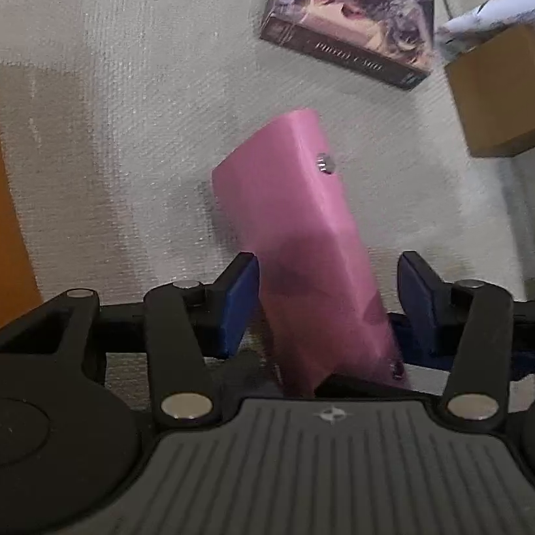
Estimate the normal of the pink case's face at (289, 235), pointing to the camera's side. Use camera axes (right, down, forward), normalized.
x=-0.76, y=0.21, z=-0.62

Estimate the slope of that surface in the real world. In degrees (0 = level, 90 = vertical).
67 deg

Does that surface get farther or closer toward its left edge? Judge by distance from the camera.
Farther

